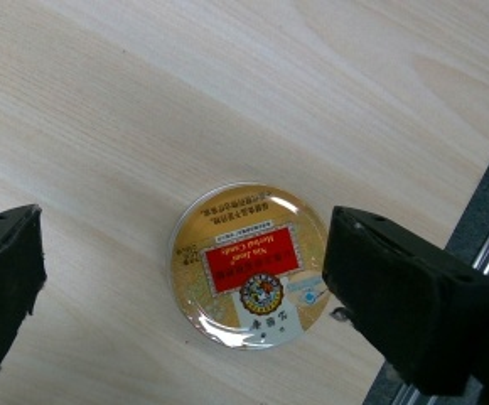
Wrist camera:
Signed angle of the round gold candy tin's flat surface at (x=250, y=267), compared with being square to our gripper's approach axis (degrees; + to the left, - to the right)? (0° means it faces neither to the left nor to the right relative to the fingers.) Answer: -2
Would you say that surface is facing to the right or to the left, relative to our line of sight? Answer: right
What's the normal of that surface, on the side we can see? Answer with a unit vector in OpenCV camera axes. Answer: x=0.29, y=0.00, z=-0.96
